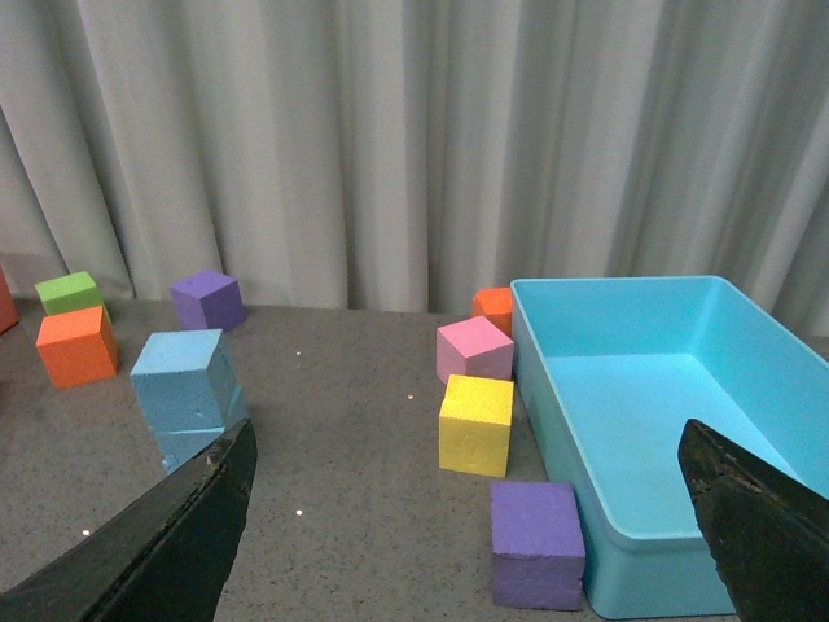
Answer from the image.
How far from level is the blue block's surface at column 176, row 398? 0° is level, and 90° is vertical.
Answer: 89 degrees.
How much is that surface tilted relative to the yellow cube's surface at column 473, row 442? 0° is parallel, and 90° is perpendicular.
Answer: 20 degrees.
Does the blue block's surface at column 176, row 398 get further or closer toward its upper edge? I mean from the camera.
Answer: Closer.
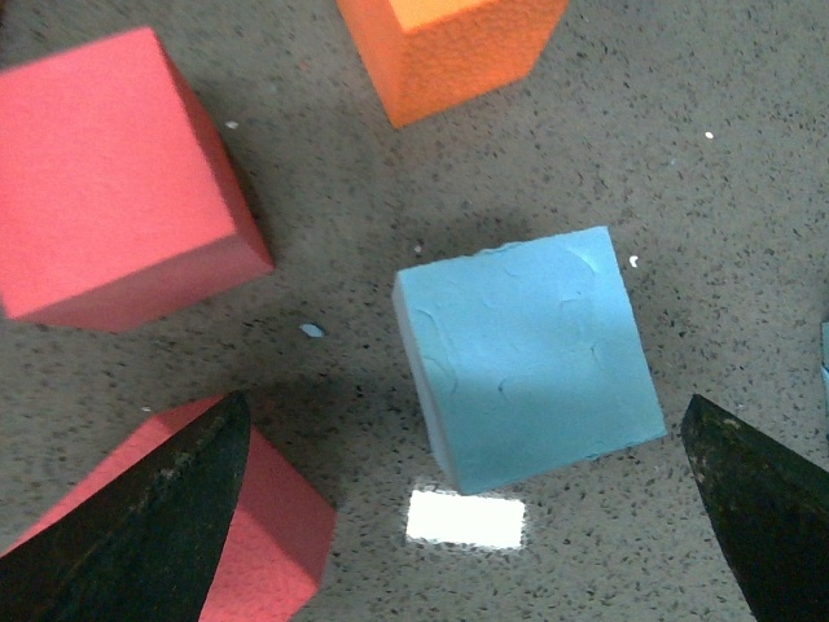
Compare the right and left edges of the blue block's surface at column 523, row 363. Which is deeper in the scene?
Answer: The right edge.
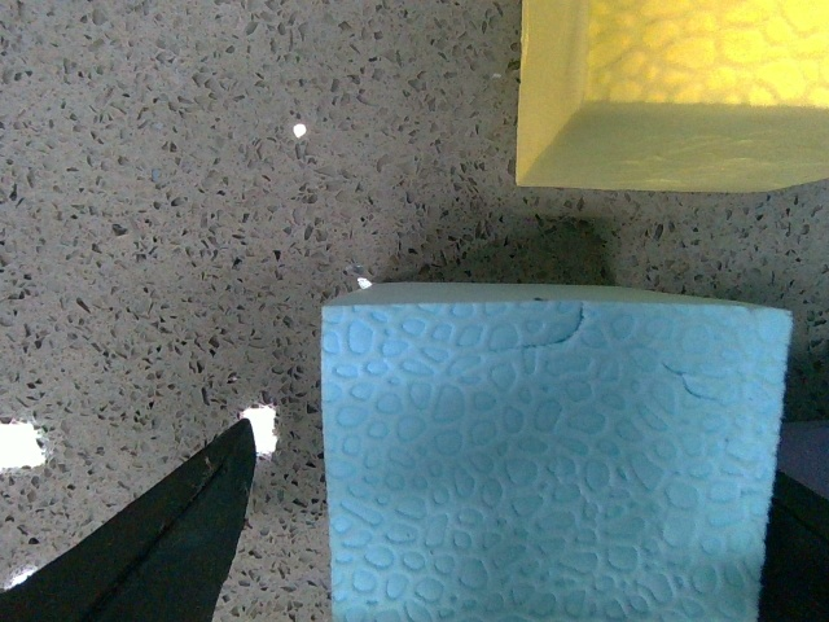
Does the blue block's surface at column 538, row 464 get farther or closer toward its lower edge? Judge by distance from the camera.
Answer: Farther.
